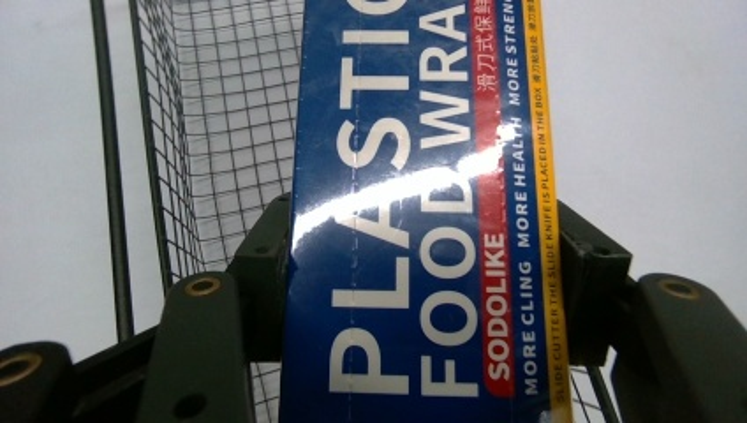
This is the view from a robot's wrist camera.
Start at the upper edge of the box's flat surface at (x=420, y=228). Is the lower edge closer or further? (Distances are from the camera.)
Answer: Closer
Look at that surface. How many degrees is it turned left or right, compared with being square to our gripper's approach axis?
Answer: Left by 2 deg
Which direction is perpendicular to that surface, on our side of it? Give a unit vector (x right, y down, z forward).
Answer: [-0.03, -0.22, -0.97]
